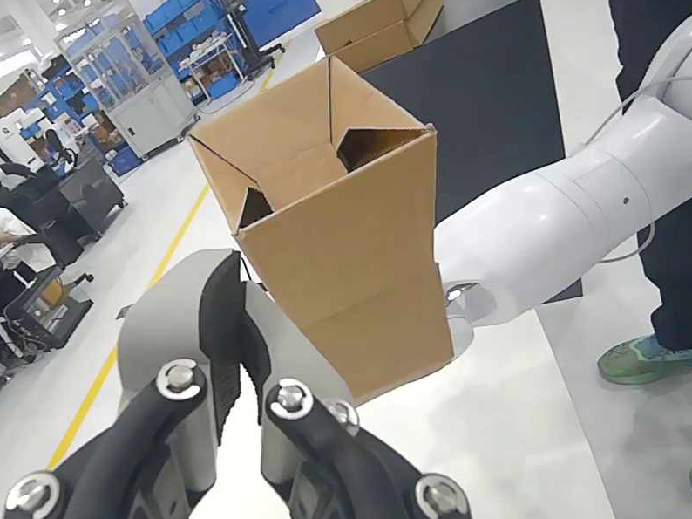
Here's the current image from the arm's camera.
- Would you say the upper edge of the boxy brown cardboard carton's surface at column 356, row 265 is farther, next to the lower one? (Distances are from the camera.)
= nope
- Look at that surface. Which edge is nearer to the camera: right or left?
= left
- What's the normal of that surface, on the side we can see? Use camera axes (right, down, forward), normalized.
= x=0.37, y=0.60, z=-0.71
